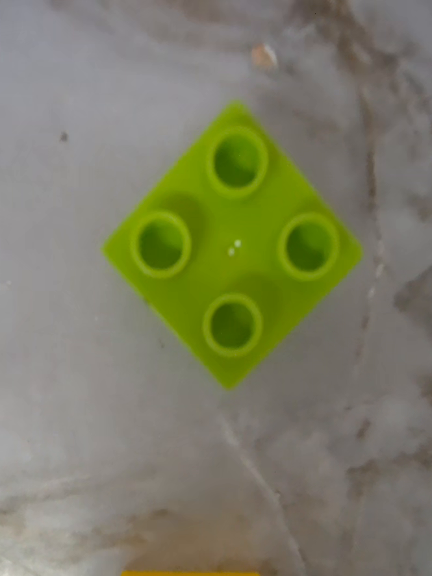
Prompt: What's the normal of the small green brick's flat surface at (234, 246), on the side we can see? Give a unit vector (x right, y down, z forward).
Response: [0.05, -0.01, -1.00]

